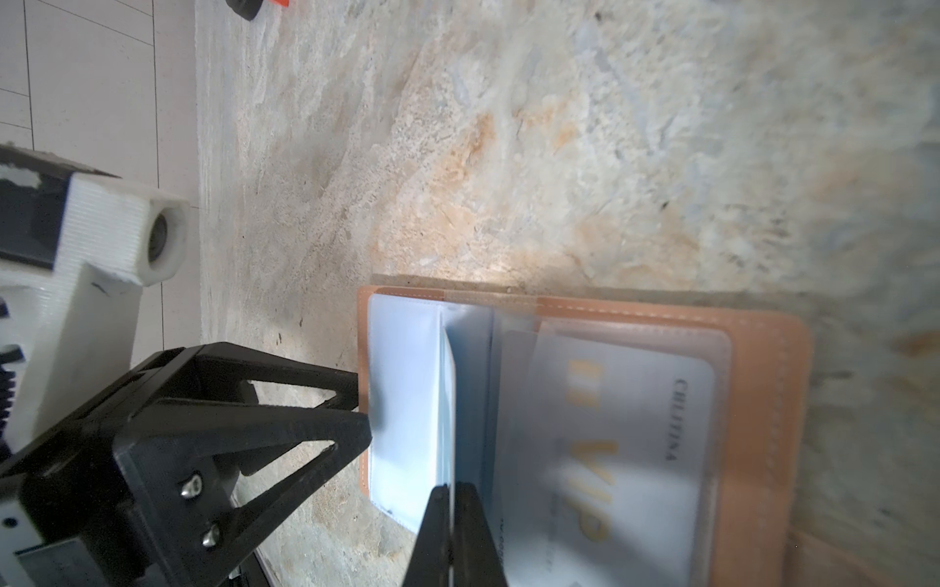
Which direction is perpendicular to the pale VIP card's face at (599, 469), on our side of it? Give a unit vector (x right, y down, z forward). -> (-0.65, -0.04, -0.76)
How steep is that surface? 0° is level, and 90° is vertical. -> 3°
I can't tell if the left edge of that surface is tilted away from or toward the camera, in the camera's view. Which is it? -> away
